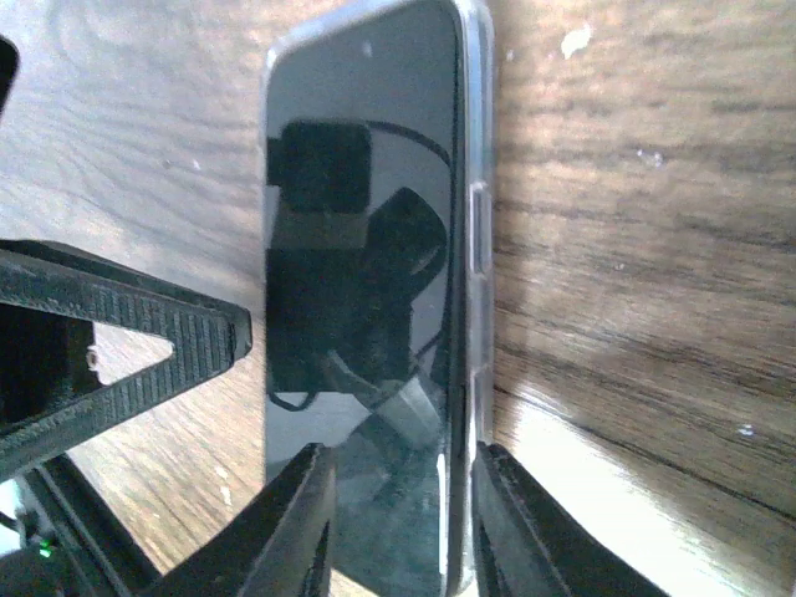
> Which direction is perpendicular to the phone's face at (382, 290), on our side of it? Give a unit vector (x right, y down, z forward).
x=-0.60, y=0.05, z=-0.80
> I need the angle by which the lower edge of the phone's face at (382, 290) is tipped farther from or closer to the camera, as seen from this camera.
farther by 3 degrees
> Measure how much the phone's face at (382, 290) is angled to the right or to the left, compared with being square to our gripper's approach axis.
left by 38 degrees
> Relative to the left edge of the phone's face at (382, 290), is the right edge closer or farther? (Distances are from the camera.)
closer
